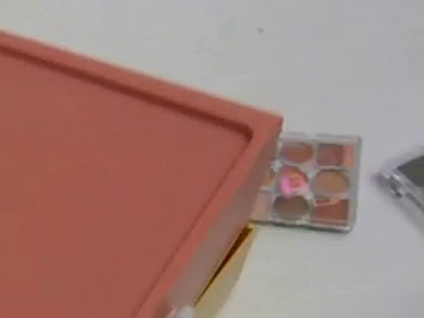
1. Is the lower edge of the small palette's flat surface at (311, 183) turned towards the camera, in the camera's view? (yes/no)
Yes.
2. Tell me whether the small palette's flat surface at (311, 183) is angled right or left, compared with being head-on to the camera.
Right.
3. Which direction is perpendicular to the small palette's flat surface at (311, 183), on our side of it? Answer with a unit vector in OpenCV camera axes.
[0.10, -0.61, -0.79]
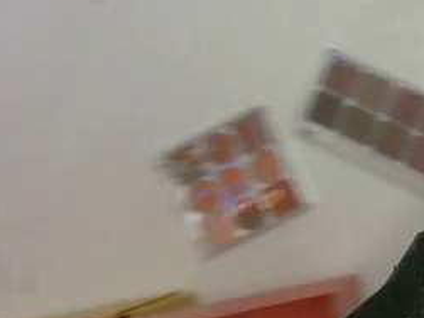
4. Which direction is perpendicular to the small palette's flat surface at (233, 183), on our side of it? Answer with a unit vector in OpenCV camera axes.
[-0.43, -0.01, -0.90]
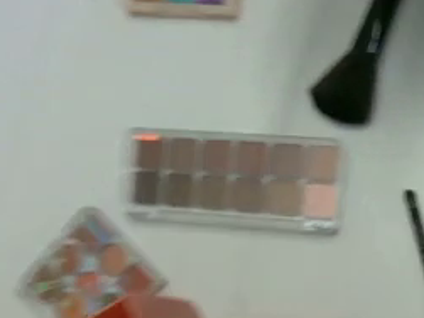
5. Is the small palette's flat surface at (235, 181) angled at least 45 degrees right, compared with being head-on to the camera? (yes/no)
No.
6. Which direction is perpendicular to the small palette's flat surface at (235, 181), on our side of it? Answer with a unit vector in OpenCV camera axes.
[-0.41, -0.19, -0.89]
